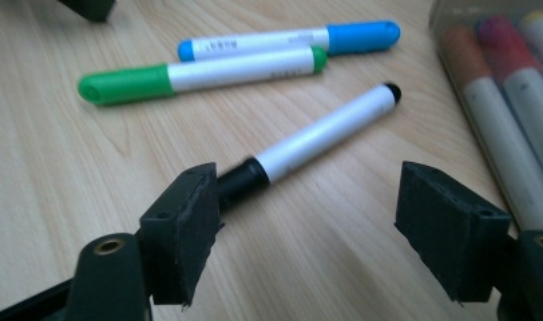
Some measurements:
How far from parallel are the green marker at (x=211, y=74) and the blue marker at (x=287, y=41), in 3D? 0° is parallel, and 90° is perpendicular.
4 degrees
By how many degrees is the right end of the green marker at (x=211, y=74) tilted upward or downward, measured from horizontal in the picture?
upward by 8 degrees
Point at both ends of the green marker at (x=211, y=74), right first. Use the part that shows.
(x=325, y=57) and (x=79, y=93)
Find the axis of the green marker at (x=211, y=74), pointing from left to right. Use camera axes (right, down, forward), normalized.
(0.98, -0.19, 0.11)
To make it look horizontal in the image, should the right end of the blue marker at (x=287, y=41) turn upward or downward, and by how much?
turn it downward by 4 degrees
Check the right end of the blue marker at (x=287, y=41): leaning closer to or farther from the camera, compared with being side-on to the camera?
farther from the camera
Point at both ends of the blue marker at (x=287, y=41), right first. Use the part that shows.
(x=400, y=33) and (x=177, y=49)
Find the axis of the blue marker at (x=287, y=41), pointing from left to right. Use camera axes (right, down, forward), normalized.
(0.99, -0.12, 0.08)
